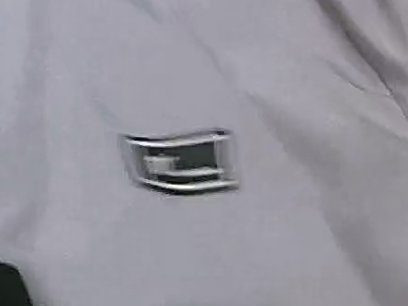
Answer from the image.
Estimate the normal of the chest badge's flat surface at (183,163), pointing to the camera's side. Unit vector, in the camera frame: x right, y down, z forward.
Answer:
(0.28, -0.50, -0.82)
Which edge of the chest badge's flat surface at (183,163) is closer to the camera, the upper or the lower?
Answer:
Lower.
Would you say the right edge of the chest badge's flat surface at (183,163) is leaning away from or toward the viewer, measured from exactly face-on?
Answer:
Away.
